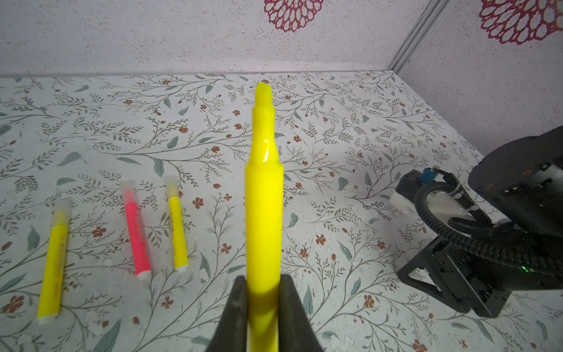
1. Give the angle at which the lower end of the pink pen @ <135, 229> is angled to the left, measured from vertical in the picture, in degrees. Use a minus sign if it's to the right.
-11
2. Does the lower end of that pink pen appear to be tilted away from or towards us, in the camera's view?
Towards us
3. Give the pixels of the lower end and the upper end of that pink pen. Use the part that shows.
<145, 279> and <125, 180>
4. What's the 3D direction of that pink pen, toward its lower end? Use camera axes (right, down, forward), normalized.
(0.51, 0.77, -0.39)
